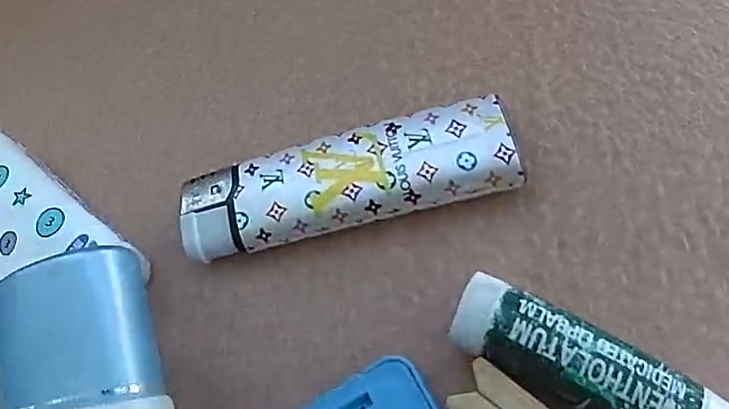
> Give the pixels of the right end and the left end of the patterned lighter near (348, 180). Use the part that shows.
(516, 133) and (179, 234)
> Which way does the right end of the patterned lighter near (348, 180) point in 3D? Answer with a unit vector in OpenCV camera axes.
x=0.95, y=-0.29, z=-0.12
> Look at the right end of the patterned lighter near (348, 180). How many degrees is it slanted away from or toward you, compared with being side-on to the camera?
8 deg toward
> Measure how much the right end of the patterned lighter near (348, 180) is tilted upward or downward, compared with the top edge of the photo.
17 deg up
